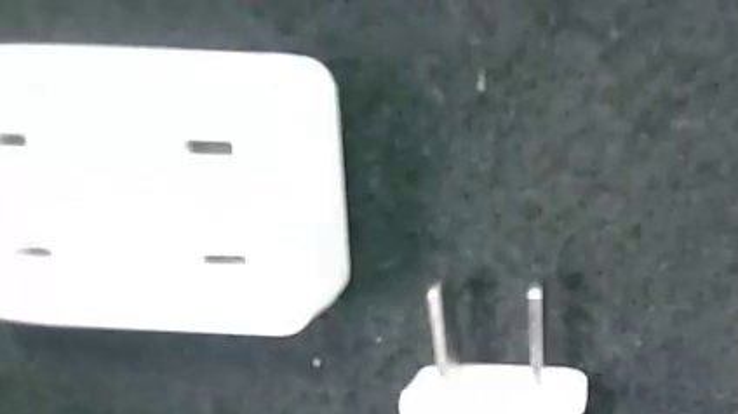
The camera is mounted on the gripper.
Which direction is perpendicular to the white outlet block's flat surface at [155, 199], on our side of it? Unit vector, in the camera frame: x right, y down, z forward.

x=-0.19, y=0.17, z=-0.97

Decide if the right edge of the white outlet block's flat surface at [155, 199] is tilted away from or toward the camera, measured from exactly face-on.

Toward.

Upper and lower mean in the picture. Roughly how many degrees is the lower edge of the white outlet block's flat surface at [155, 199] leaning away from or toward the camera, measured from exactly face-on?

Away by 11°.

